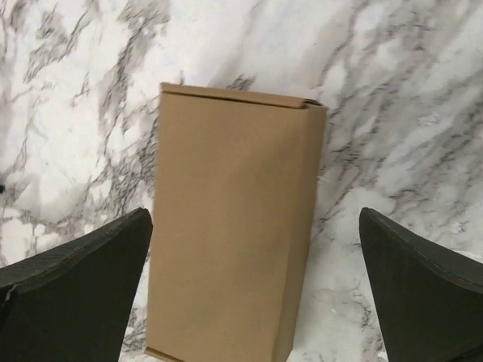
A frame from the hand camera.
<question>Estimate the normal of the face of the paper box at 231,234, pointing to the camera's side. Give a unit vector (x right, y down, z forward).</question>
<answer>[-0.38, 0.16, -0.91]</answer>
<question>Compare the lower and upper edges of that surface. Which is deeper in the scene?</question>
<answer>lower</answer>
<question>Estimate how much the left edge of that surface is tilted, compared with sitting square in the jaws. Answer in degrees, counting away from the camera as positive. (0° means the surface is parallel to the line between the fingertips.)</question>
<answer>18</answer>
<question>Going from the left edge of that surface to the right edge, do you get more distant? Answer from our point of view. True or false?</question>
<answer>false</answer>
